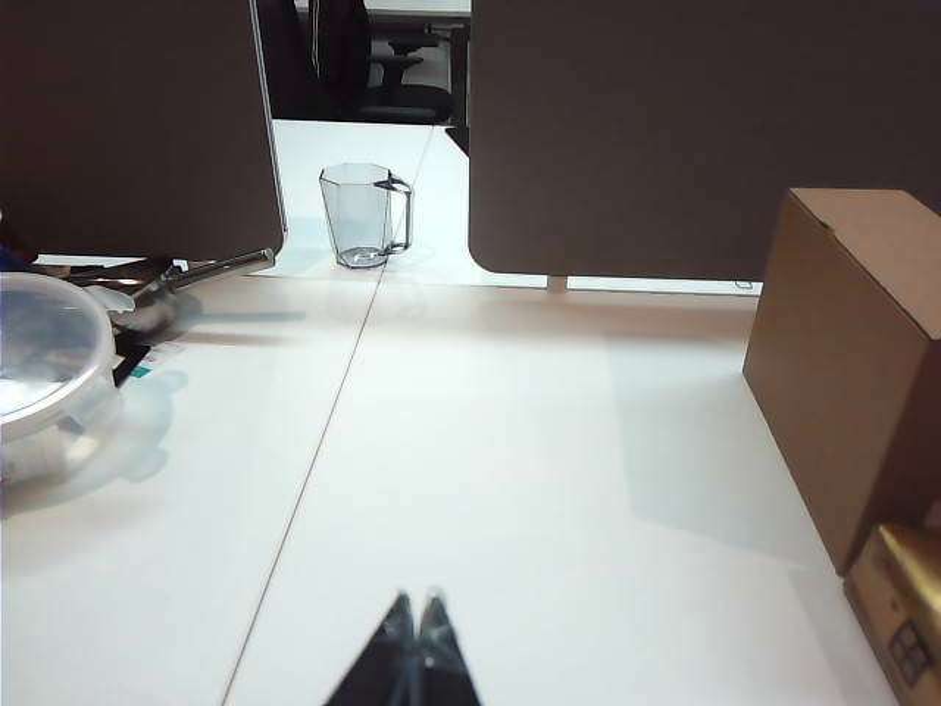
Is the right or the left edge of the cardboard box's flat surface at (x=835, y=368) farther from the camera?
left

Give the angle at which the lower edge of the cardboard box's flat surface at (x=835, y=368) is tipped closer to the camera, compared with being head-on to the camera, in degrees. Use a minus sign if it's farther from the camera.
5

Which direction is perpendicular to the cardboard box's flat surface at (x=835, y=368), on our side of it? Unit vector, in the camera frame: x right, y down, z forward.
[-1.00, -0.04, 0.08]

